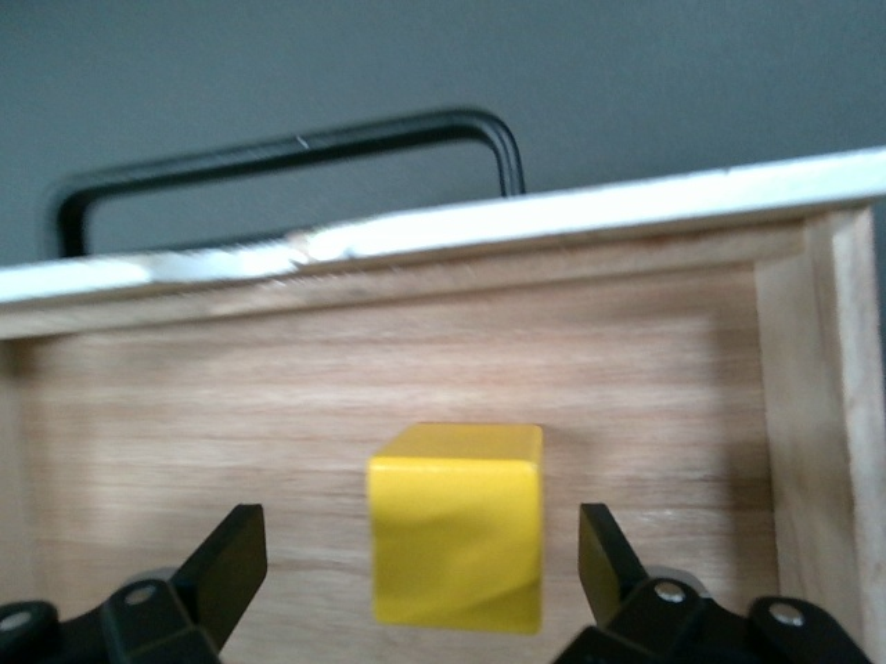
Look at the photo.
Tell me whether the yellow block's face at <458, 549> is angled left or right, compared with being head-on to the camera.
left
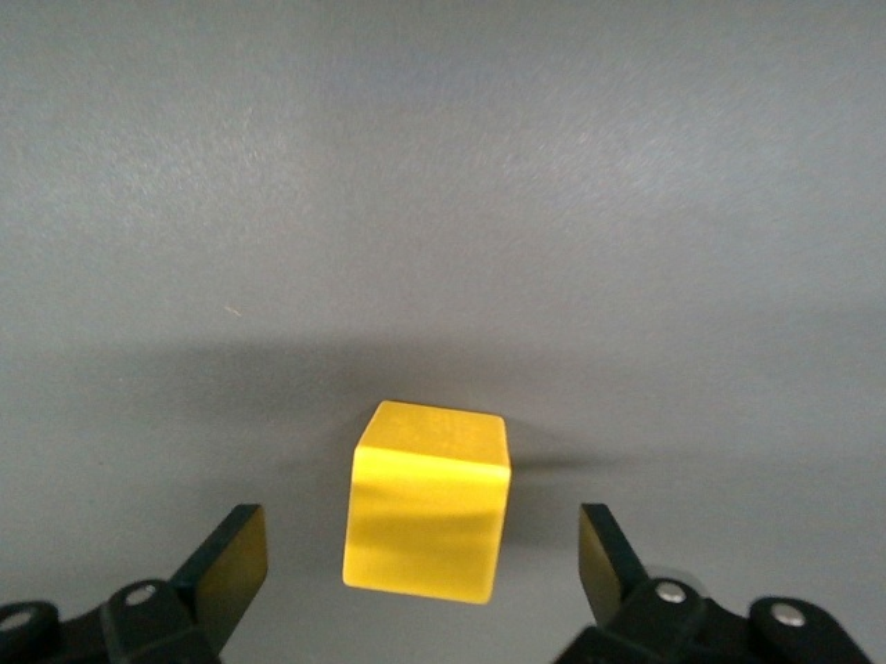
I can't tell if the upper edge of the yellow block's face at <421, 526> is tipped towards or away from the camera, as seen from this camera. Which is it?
towards the camera
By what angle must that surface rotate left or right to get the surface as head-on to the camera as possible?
turn it 3° right
